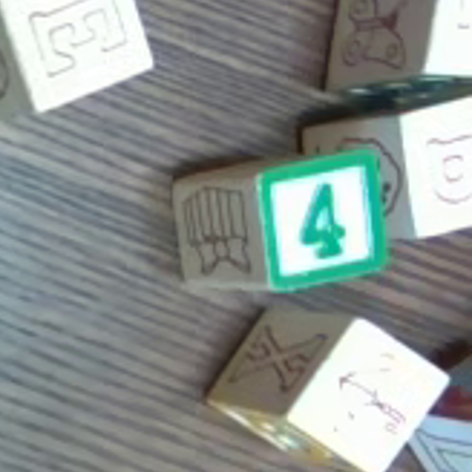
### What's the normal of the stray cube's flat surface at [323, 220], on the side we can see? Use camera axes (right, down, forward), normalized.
x=0.59, y=0.04, z=-0.81

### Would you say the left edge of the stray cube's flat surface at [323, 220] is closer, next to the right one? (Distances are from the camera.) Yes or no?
Yes.

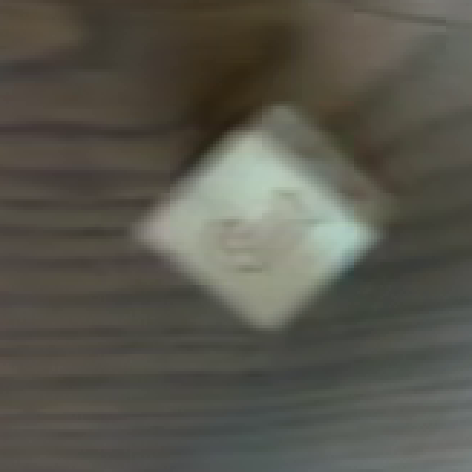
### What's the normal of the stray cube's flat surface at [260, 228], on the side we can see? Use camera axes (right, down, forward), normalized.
x=-0.26, y=0.32, z=-0.91

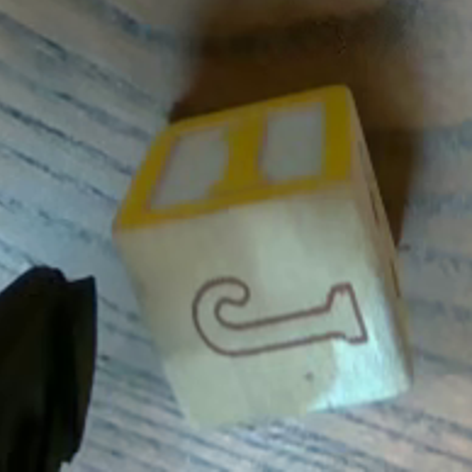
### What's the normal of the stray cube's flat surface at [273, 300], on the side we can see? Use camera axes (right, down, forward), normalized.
x=-0.13, y=0.49, z=-0.86

